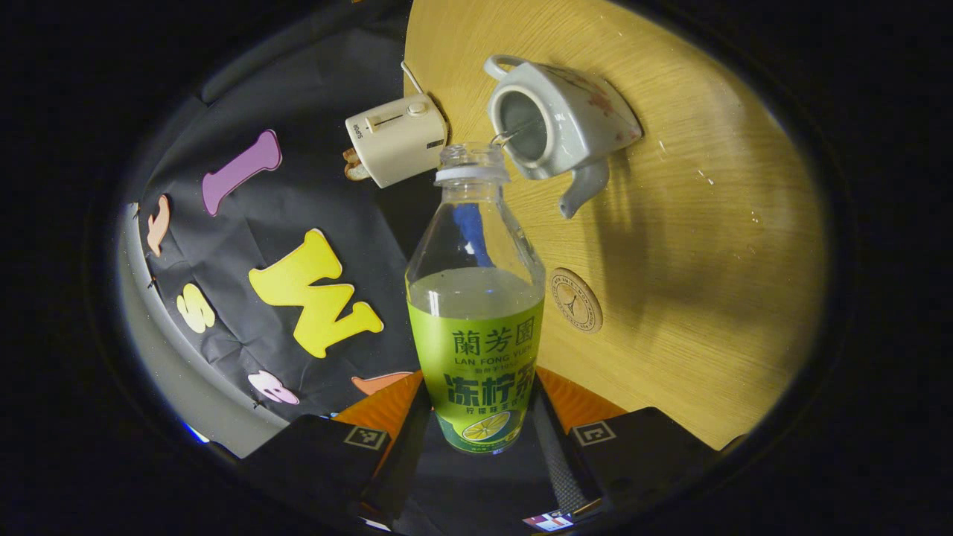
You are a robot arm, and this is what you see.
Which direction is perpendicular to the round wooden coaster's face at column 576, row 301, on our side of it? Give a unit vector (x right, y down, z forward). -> (-0.87, 0.45, -0.19)
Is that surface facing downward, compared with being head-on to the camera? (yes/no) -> Yes.
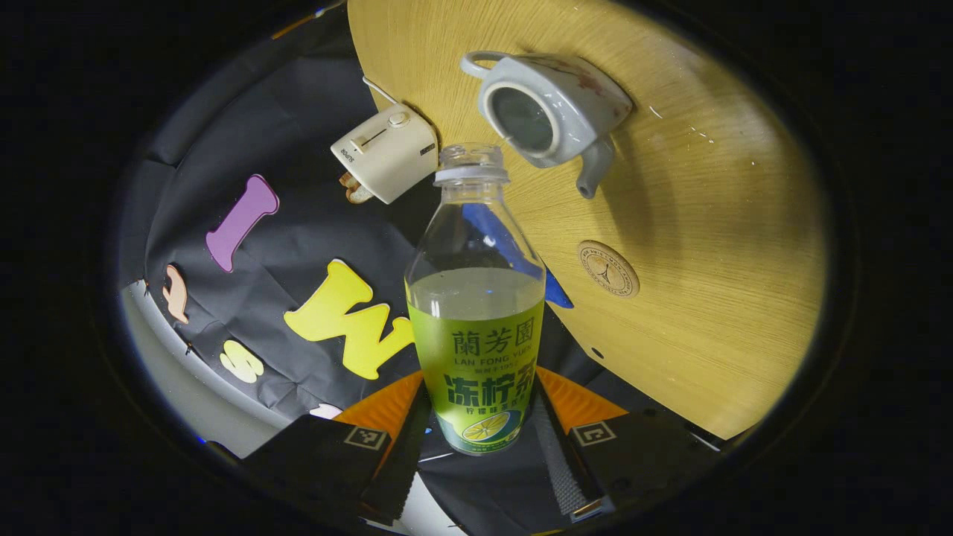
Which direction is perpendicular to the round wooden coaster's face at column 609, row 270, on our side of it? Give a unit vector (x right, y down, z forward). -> (-0.75, 0.66, -0.09)
